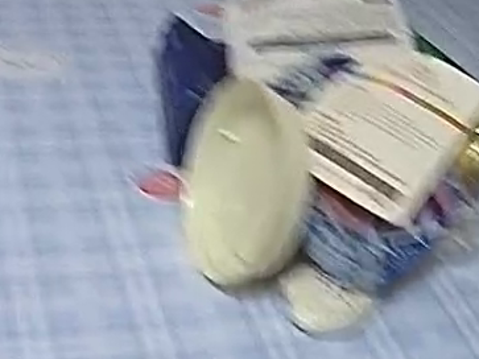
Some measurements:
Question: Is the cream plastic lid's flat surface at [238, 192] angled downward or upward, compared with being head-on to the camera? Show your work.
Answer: Normal (right, down, forward): (-0.77, -0.13, -0.63)
Result: upward

